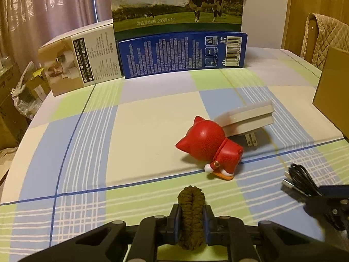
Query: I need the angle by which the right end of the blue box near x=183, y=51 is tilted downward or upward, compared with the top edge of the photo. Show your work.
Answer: Ends: right x=247, y=50; left x=120, y=61
Result: Upward by 5 degrees
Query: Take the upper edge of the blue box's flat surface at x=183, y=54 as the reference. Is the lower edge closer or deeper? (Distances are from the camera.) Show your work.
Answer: Normal (right, down, forward): [0.14, 0.62, -0.78]
Result: Deeper
